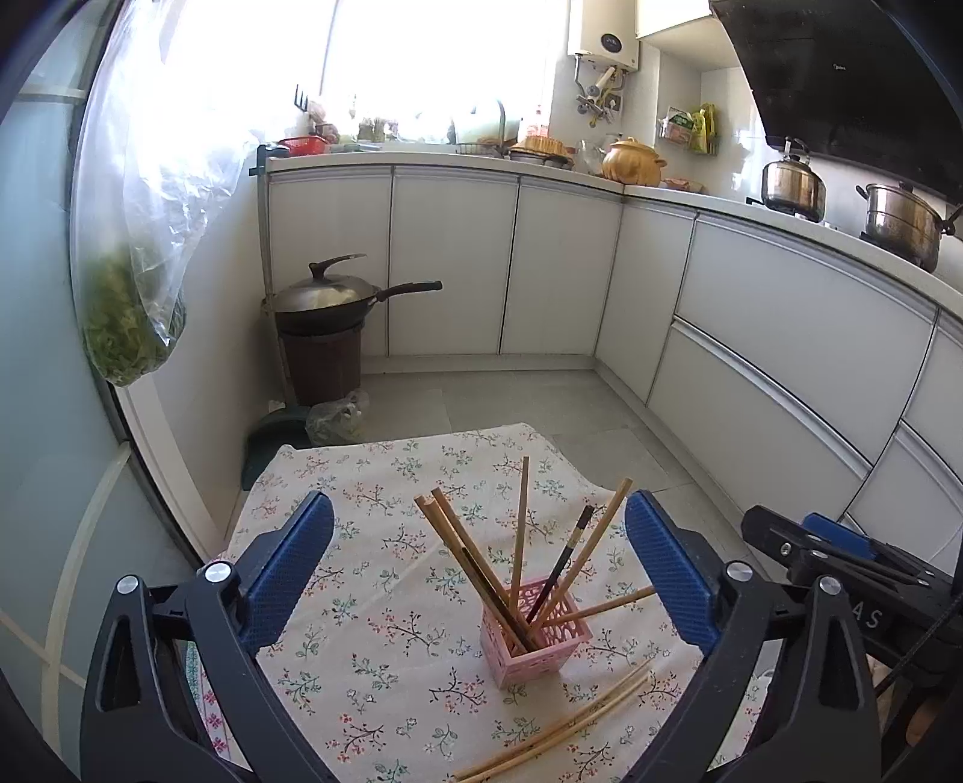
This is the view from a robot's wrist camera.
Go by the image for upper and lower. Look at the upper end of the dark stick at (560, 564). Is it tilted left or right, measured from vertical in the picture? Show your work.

Ends: upper (590, 505); lower (527, 621)
Result: right

